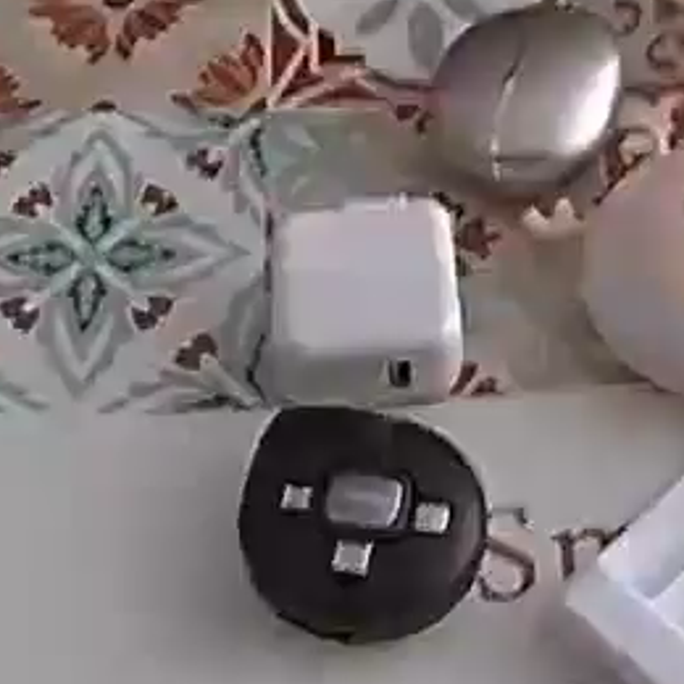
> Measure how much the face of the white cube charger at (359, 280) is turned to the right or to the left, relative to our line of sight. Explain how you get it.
Normal (right, down, forward): (-0.08, -0.50, -0.86)
Result: 5° to the left
